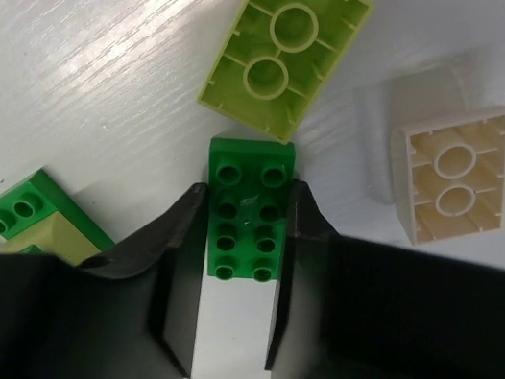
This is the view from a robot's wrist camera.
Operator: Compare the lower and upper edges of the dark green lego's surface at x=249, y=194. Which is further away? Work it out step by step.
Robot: Normal (right, down, forward): x=-0.01, y=0.56, z=-0.83
Result: the lower edge
